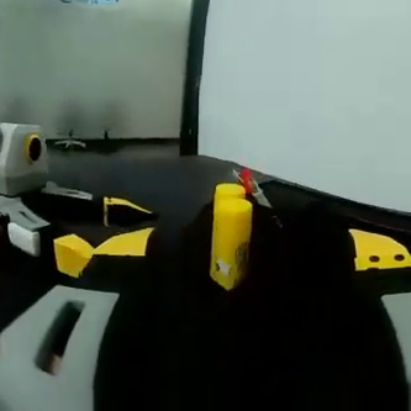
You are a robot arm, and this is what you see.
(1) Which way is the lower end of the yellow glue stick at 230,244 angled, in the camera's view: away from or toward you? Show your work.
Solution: Ends: lower 225,289; upper 236,198
Axis, upper to lower (right, down, forward): [-0.09, 0.91, 0.40]
Result: away
